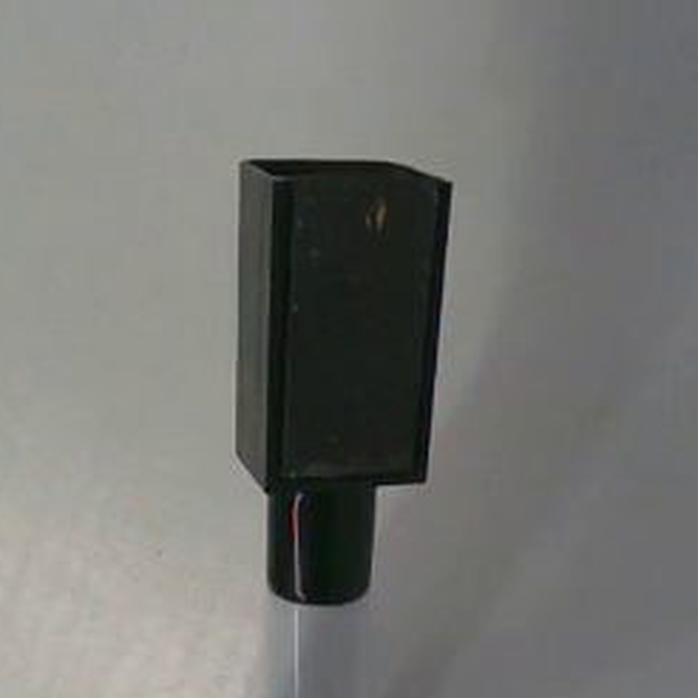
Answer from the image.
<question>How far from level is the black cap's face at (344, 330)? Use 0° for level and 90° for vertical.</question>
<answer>24 degrees</answer>
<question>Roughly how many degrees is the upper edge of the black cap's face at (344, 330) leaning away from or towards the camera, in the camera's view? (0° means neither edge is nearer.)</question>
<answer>towards the camera by 11 degrees</answer>
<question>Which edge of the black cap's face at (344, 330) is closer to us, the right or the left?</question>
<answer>the left edge</answer>
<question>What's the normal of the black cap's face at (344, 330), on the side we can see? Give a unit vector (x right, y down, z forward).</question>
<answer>[0.19, 0.19, -0.96]</answer>
